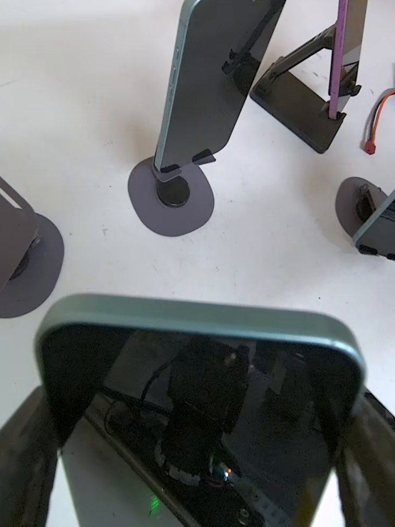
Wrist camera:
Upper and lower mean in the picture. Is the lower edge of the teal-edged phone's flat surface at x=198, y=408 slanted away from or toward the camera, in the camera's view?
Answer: Away from the camera.
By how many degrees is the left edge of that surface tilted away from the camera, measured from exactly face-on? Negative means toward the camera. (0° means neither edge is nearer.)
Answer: 4
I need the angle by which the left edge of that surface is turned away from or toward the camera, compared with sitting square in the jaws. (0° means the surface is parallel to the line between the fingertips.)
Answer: Away from the camera by 3 degrees.
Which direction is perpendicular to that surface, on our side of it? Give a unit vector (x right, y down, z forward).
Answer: x=-0.04, y=0.54, z=-0.84
